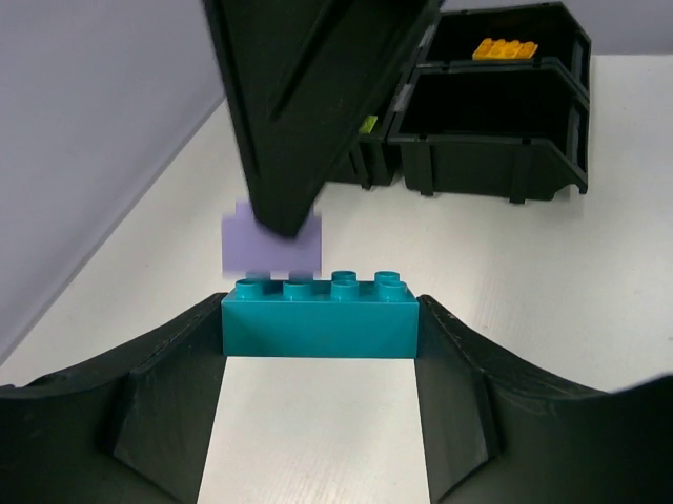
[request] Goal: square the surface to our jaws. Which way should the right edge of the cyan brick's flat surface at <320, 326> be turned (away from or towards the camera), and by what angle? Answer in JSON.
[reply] {"turn": "away", "degrees": 1}
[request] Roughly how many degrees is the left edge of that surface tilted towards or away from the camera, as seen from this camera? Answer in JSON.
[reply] {"direction": "away", "degrees": 3}
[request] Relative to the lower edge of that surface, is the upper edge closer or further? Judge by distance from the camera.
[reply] Closer
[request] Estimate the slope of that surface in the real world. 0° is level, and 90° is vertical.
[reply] 49°
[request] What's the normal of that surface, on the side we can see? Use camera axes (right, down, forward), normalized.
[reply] (0.00, 0.18, -0.98)
